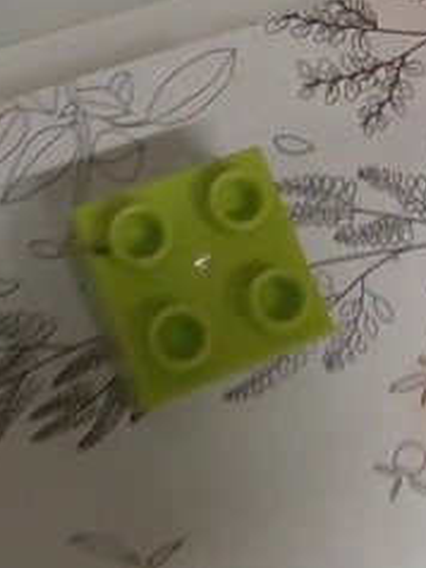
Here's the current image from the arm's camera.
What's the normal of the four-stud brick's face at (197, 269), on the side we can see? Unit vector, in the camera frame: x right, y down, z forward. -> (0.19, -0.14, -0.97)
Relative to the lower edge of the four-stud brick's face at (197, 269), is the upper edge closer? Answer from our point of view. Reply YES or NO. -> NO
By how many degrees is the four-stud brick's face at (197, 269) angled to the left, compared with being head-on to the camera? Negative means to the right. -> -10
